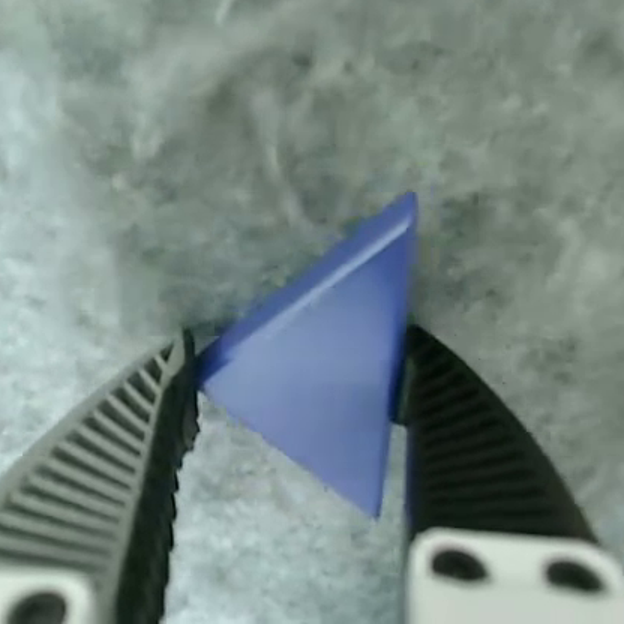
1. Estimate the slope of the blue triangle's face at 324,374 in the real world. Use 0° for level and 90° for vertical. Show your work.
Normal (right, down, forward): [0.01, 0.55, -0.83]
Up: [0.07, 0.58, -0.81]
Result: 4°.
